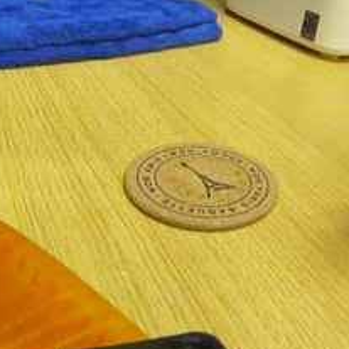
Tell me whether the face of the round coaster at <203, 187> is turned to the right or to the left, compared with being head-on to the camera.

Right.

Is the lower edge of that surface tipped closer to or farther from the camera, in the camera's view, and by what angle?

Closer by 56°.

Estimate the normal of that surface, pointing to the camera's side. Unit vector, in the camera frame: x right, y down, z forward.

x=0.10, y=-0.83, z=-0.54

